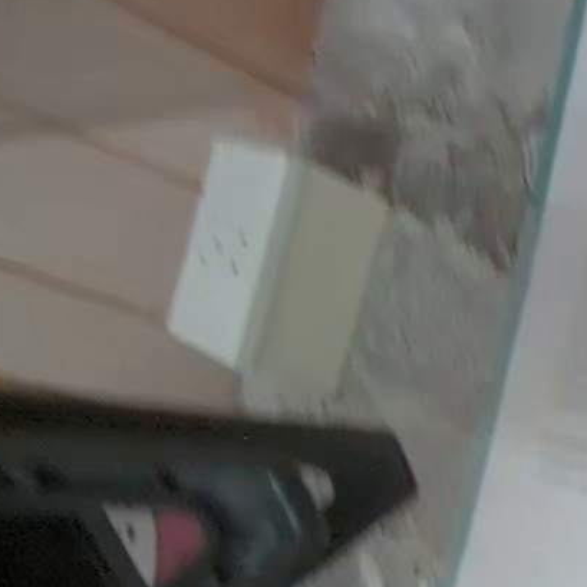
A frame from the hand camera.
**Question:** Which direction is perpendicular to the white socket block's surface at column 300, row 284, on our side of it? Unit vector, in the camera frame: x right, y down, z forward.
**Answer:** [0.31, 0.15, -0.94]

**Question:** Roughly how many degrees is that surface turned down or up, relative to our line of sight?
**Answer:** 9° down

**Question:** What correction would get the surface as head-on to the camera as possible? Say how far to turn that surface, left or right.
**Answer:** Turn it 19° left

